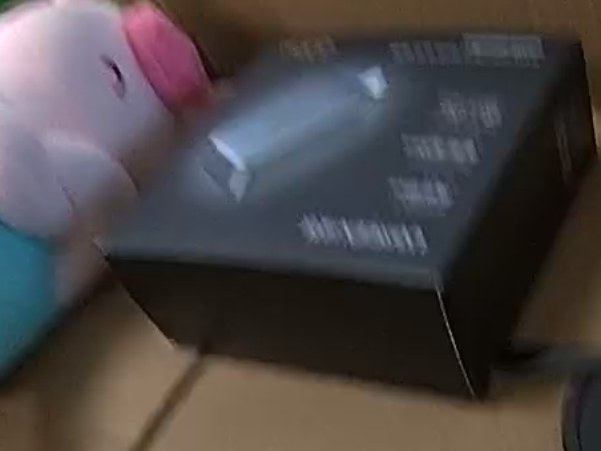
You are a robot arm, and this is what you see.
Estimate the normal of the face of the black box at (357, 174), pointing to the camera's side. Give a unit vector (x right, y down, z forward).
(-0.37, -0.70, -0.61)

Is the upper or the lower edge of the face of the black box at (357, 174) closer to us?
lower

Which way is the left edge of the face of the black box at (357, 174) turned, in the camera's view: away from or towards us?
away

